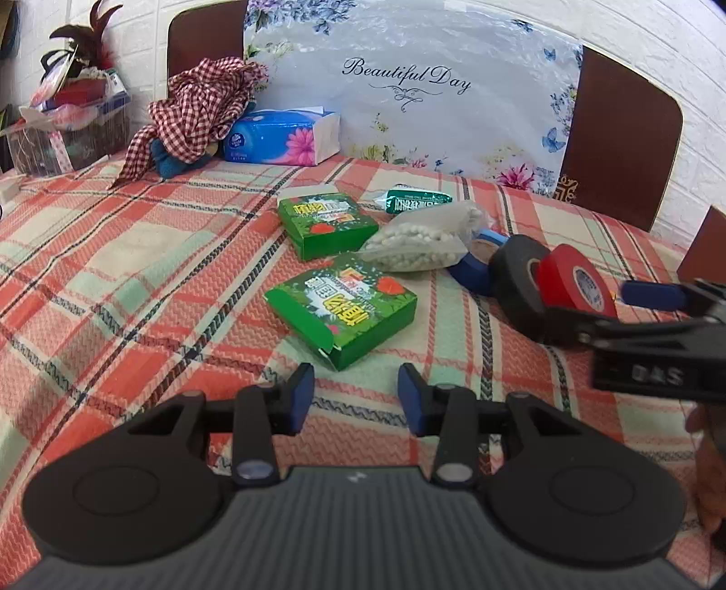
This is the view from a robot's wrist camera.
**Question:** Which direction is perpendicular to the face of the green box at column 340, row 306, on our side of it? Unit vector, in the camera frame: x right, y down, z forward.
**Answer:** x=0.08, y=-0.76, z=-0.65

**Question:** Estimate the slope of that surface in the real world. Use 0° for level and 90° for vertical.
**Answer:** 1 degree.

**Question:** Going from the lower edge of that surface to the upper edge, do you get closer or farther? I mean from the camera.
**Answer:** Farther.

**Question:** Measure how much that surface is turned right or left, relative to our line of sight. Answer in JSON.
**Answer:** {"direction": "right", "degrees": 3}

